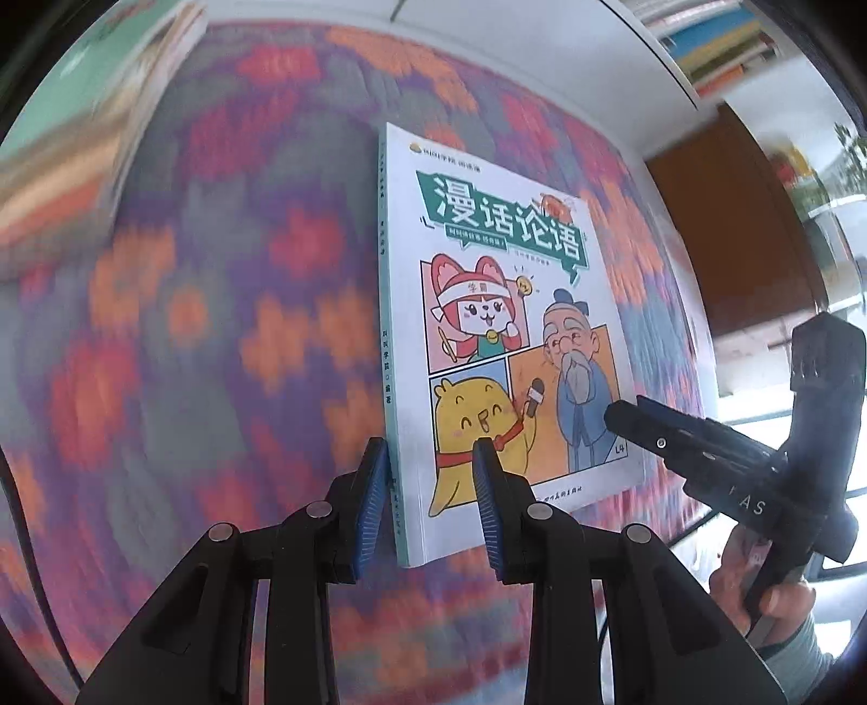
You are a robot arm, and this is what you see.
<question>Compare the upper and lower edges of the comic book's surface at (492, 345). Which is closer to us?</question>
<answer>lower</answer>
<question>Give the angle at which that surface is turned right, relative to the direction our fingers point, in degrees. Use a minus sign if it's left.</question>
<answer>28</answer>
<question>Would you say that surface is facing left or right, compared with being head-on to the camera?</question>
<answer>right</answer>
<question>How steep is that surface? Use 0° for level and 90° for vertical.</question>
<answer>2 degrees</answer>
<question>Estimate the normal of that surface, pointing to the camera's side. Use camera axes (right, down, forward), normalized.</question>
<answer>x=0.44, y=-0.23, z=-0.87</answer>
